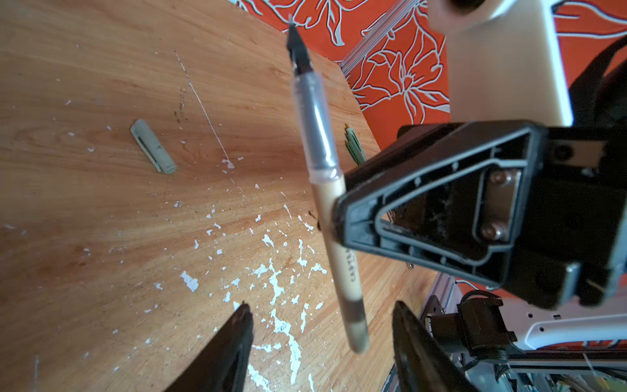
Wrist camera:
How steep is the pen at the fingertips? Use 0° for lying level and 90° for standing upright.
24°

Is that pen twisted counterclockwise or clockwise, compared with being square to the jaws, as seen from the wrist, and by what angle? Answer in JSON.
{"direction": "counterclockwise", "degrees": 12}

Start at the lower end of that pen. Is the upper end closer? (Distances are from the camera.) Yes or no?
yes

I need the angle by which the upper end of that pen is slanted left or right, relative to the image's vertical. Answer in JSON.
{"direction": "left", "degrees": 11}

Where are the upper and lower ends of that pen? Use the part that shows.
(295, 22) and (358, 353)

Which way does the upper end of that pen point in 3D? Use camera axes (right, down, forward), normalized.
x=-0.21, y=-0.95, z=-0.25

